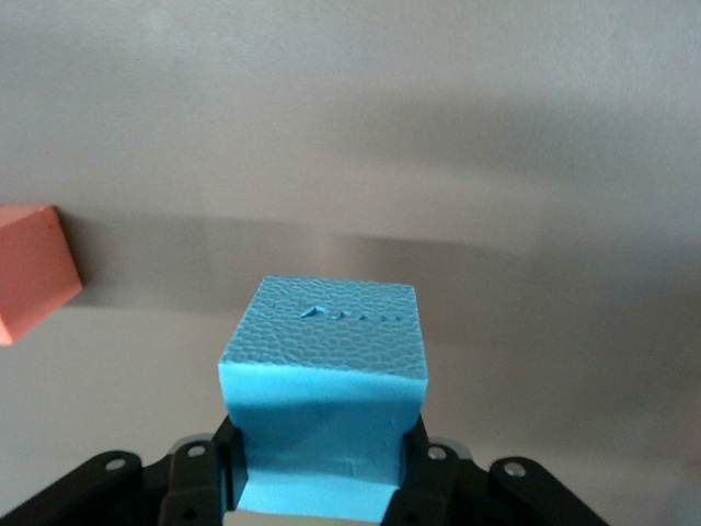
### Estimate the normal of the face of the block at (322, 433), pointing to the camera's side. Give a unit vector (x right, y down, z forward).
(-0.01, 0.41, -0.91)

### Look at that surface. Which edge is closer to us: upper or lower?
upper

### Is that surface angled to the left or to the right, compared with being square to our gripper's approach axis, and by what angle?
1 degree left

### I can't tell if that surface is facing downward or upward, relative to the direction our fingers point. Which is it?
down

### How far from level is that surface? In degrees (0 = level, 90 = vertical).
2 degrees

